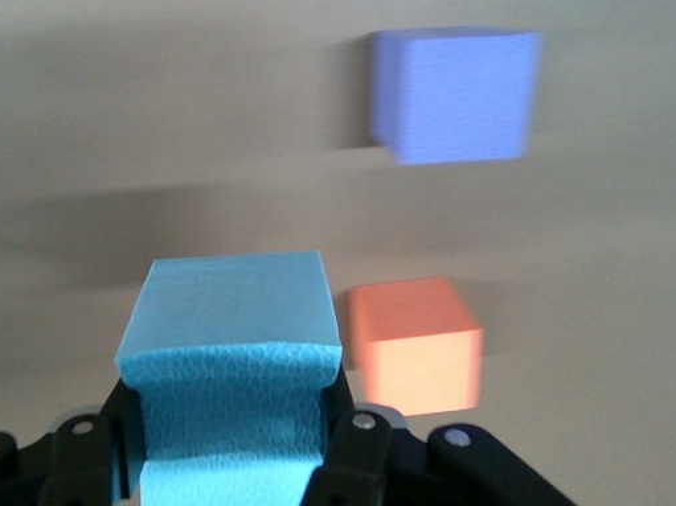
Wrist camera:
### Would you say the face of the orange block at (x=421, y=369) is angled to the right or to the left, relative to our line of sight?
right

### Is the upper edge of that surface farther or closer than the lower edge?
closer

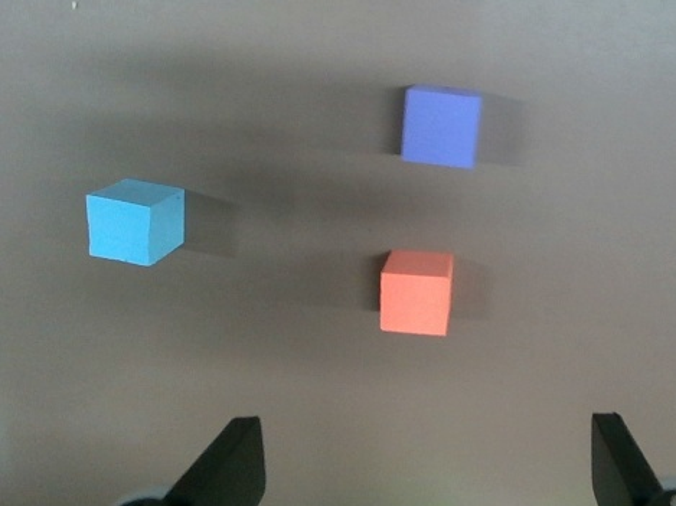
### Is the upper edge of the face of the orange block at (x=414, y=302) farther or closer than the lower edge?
closer

